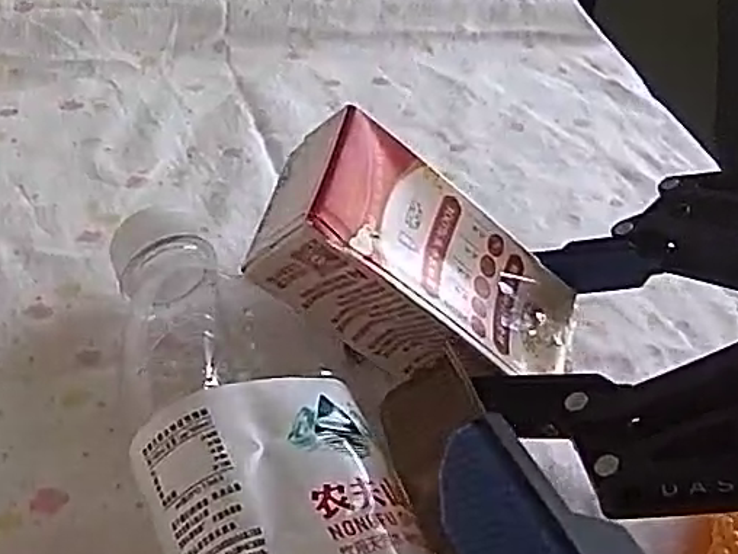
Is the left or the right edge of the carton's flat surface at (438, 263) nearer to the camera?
left
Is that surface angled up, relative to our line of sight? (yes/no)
yes
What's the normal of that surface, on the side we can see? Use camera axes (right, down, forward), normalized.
x=0.61, y=-0.29, z=-0.74
